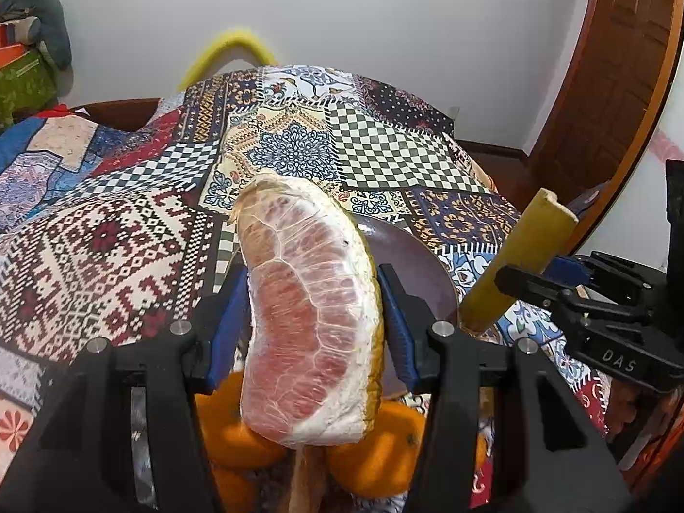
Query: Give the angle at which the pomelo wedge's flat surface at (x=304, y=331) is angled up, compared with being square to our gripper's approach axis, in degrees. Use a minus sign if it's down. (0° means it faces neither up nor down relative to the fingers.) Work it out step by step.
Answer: Normal (right, down, forward): x=-0.29, y=-0.16, z=-0.94
Fingers: x=-0.10, y=-0.45, z=0.89
Result: 37
